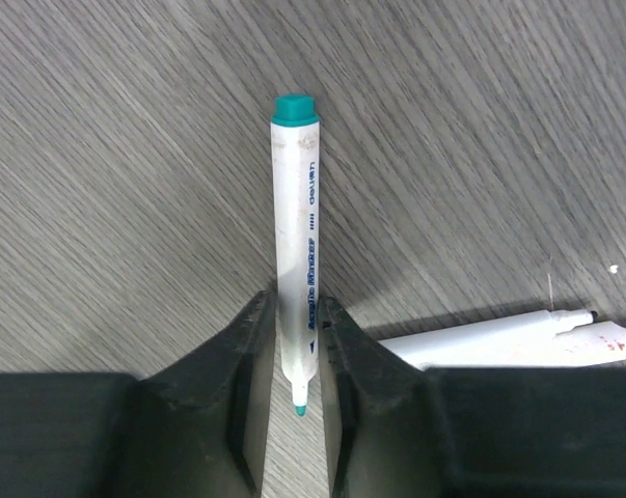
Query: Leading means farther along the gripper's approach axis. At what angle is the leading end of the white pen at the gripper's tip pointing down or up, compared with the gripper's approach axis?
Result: up by 67°
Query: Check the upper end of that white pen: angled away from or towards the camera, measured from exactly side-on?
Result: towards
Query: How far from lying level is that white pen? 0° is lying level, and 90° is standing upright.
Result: 2°
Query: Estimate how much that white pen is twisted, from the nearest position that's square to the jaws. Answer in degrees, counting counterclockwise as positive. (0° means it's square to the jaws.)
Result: 0
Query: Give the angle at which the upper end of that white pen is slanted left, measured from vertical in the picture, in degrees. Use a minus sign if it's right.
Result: 1
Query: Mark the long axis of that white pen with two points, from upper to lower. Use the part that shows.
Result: (294, 94) and (298, 415)
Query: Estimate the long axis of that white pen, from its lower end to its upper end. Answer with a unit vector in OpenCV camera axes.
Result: (0.00, -0.90, -0.44)
